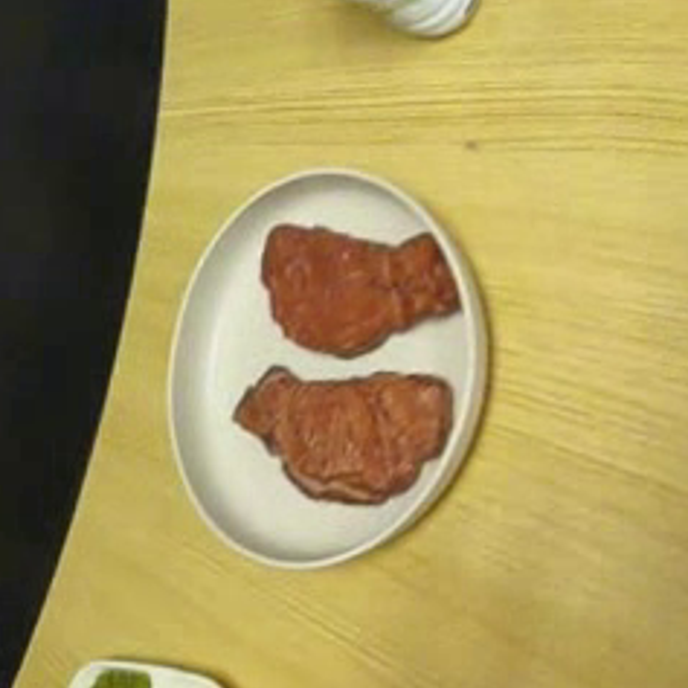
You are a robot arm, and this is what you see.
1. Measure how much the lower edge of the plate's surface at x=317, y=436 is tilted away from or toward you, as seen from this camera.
toward by 7°
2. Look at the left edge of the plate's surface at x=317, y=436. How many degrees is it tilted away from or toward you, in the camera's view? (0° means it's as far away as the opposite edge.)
away by 34°
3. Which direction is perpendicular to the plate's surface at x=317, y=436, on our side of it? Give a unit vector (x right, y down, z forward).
x=-0.54, y=-0.17, z=-0.83
